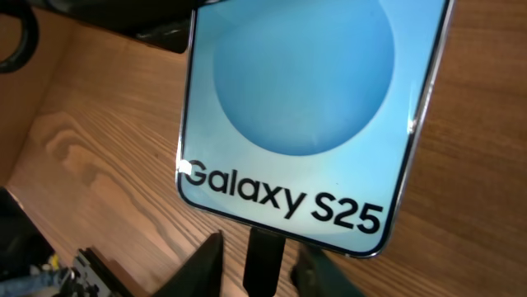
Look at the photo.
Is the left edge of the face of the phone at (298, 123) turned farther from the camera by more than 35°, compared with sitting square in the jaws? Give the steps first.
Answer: Normal (right, down, forward): x=-0.29, y=0.10, z=-0.95
Line between the fingertips: x=1.00, y=0.01, z=0.00
Result: Nope.
